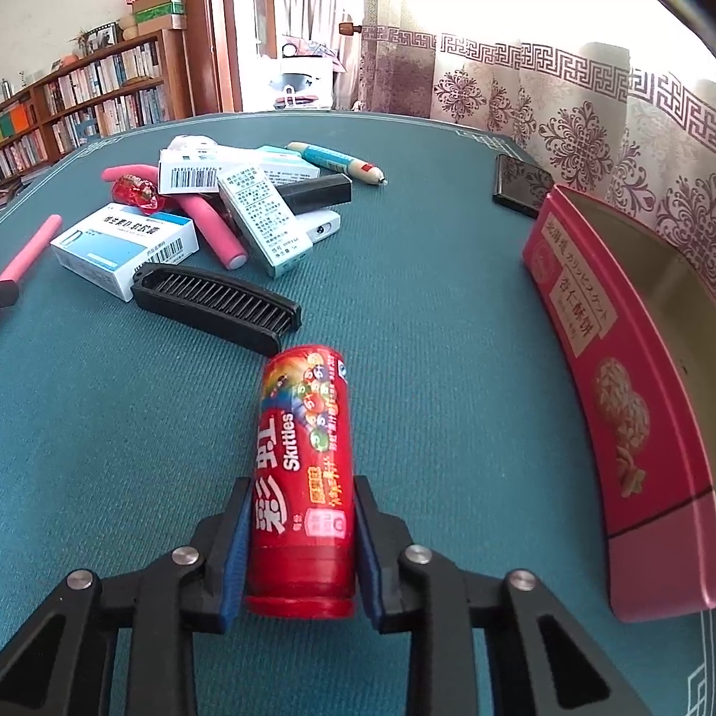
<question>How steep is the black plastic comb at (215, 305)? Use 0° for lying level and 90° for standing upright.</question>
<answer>0°</answer>
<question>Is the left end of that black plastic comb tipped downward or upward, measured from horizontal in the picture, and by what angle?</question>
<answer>upward by 19°</answer>
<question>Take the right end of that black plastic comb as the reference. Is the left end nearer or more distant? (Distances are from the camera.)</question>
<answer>more distant</answer>
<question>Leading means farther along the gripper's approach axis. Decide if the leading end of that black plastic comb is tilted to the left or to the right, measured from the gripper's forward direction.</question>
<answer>to the left</answer>
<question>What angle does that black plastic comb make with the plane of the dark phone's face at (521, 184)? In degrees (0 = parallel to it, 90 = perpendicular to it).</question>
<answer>1°</answer>
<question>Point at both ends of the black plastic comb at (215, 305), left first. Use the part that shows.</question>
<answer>(133, 278) and (297, 335)</answer>
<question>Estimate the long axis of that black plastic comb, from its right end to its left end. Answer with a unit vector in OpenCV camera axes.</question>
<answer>(-0.92, -0.36, 0.17)</answer>
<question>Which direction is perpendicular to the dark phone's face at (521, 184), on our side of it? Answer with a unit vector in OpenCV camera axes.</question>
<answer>(0.08, -0.61, -0.79)</answer>
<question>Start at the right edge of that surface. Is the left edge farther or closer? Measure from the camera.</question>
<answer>closer</answer>
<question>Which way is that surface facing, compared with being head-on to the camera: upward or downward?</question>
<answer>upward</answer>
